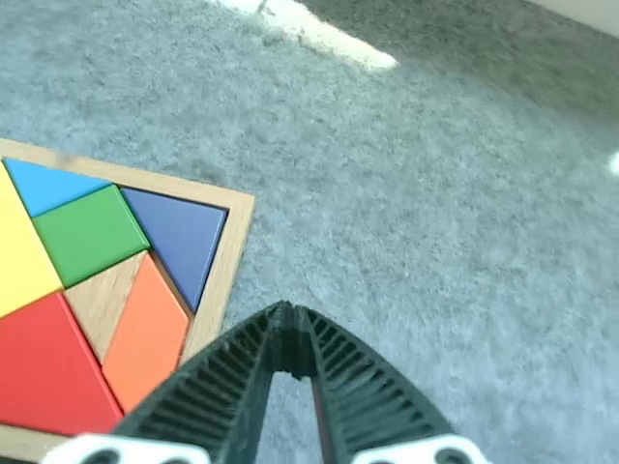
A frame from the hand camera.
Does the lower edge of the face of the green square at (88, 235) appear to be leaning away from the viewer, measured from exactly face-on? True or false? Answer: False
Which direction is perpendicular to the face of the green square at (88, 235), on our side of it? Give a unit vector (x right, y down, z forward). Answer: (0.13, -0.43, -0.89)
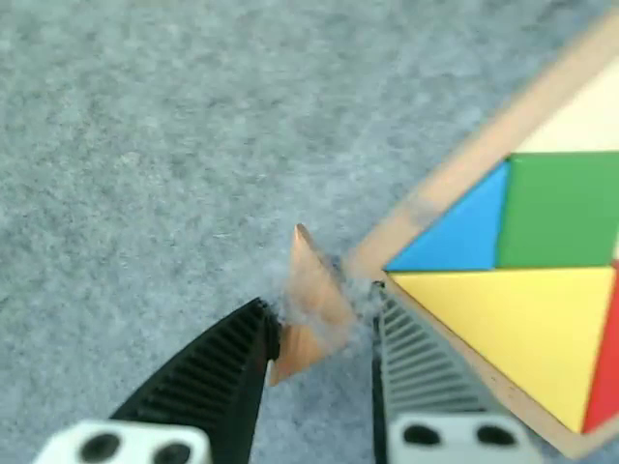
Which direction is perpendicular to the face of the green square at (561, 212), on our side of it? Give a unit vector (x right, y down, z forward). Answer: (-0.06, 0.36, -0.93)
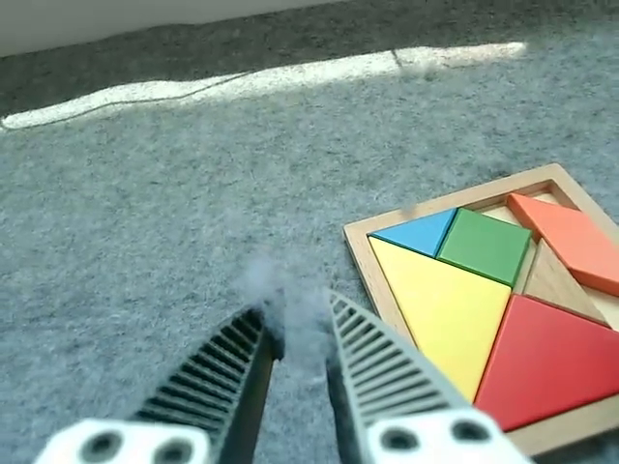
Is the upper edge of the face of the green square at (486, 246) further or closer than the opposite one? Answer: Further
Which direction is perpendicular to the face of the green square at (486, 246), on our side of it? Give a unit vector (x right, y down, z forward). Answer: (-0.12, -0.61, -0.78)
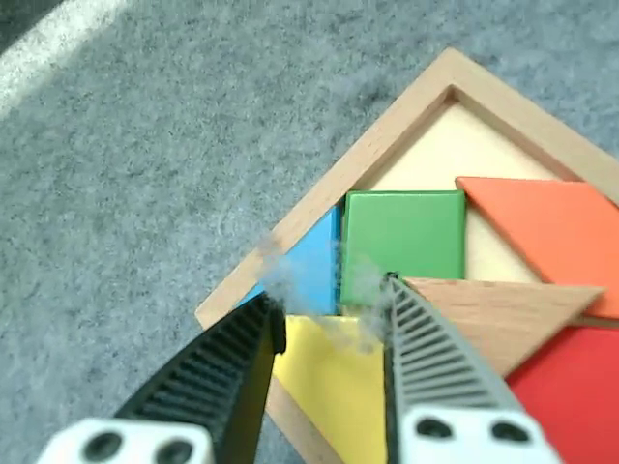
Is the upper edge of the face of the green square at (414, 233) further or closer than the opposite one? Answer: Further
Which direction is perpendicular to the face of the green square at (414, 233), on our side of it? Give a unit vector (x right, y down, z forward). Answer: (-0.27, -0.20, -0.94)
